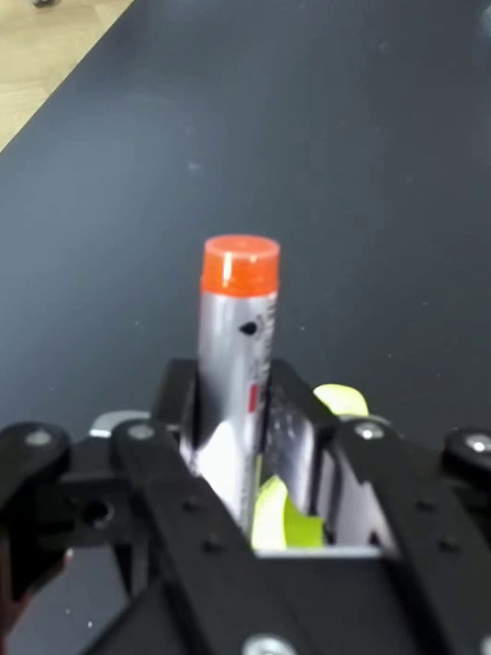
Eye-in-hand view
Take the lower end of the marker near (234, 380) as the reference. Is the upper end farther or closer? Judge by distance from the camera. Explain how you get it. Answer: Ends: upper (250, 235); lower (217, 527)
Axis, lower to upper (right, down, forward): (0.11, -0.96, -0.27)
Result: Closer.
